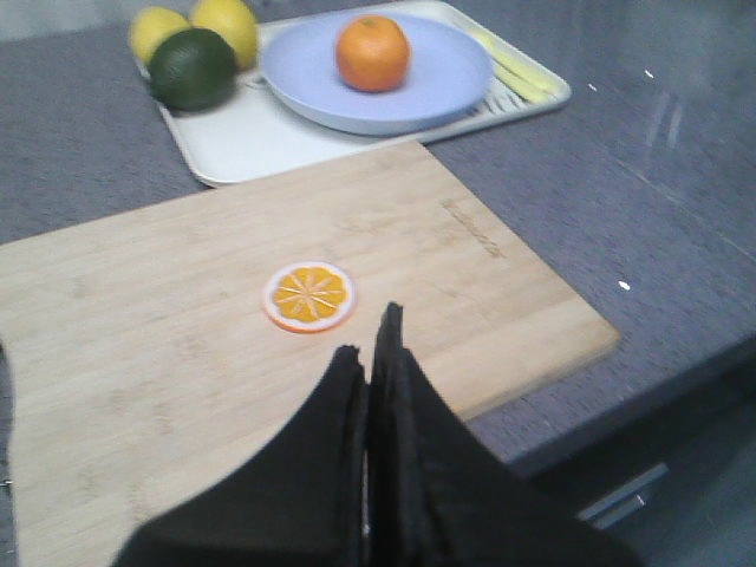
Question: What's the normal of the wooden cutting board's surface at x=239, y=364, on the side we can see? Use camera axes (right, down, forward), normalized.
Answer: [0.04, -0.69, -0.72]

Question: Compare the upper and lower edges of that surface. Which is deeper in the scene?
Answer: upper

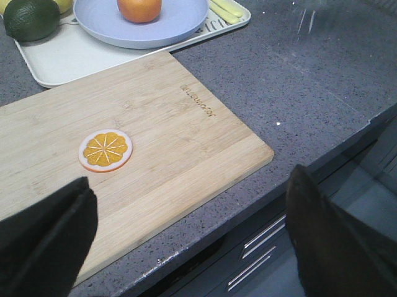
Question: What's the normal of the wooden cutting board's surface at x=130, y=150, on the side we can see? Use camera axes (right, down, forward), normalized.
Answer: [0.05, -0.61, -0.79]

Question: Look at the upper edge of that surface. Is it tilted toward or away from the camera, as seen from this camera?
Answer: away

